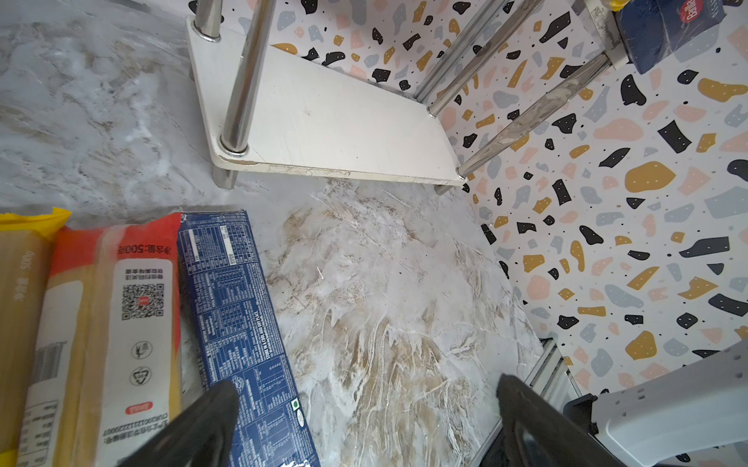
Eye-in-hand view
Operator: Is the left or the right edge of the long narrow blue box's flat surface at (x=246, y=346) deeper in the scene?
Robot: Right
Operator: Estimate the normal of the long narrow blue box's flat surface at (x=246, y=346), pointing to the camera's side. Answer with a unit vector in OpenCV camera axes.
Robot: x=0.55, y=-0.42, z=-0.72
